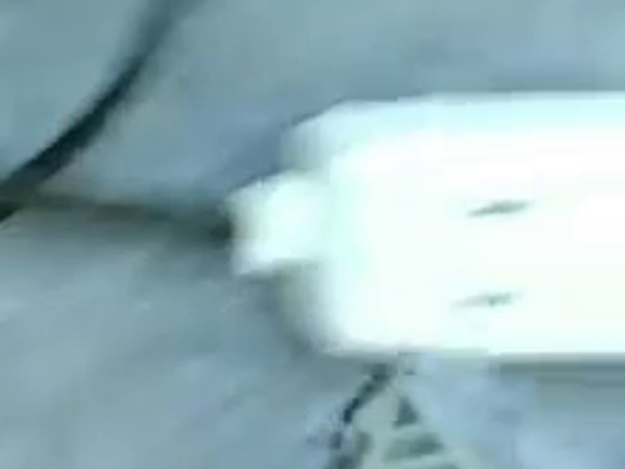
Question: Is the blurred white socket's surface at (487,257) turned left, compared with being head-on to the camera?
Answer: no

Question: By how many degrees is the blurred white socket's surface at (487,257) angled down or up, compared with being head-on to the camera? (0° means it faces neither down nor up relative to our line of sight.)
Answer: down by 21 degrees

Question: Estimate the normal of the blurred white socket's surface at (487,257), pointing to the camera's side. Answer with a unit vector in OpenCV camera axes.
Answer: (0.28, 0.32, -0.90)

